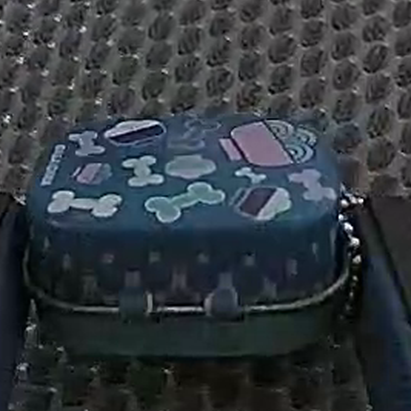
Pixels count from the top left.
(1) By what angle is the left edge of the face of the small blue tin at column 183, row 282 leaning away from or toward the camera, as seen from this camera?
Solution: 4 degrees away from the camera
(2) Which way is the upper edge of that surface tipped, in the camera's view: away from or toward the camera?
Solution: toward the camera
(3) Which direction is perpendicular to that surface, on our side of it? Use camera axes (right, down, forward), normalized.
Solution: x=-0.03, y=0.51, z=-0.86
